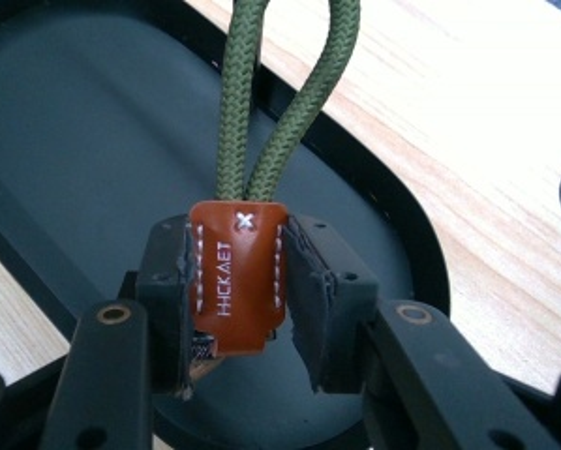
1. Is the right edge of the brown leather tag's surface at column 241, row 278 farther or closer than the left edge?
farther
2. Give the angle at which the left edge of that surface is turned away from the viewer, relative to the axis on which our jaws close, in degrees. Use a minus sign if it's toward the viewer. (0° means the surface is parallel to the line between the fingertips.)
-3
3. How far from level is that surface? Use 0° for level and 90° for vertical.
13 degrees
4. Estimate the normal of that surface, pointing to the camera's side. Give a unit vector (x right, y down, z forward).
x=0.23, y=-0.06, z=-0.97
